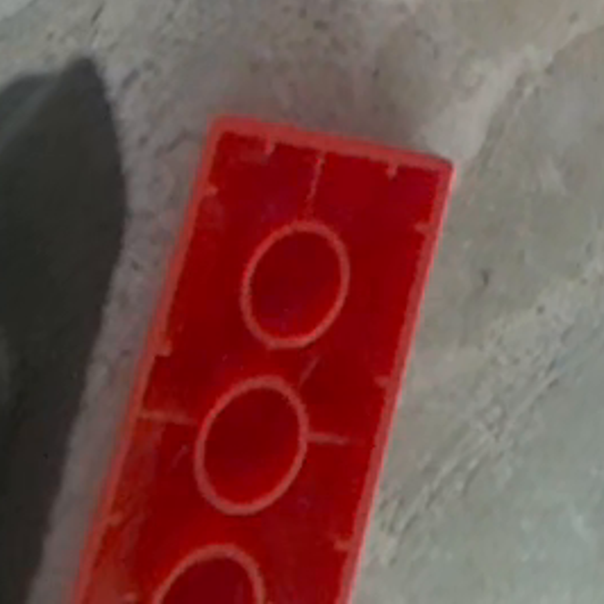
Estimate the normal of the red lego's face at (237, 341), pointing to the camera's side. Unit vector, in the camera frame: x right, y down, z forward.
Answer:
x=0.05, y=0.13, z=-0.99
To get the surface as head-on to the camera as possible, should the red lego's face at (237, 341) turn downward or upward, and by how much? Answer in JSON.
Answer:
{"turn": "up", "degrees": 8}
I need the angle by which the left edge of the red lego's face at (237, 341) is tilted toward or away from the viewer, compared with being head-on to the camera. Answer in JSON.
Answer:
{"direction": "toward", "degrees": 1}
